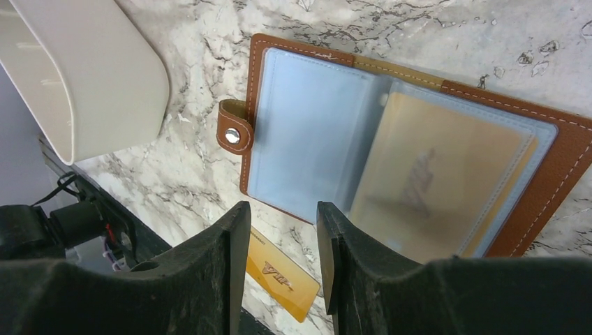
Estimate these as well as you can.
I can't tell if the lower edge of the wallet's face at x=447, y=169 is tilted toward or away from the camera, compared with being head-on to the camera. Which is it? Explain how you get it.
Normal (right, down, forward): (-0.57, 0.31, -0.76)
Result: Away from the camera.
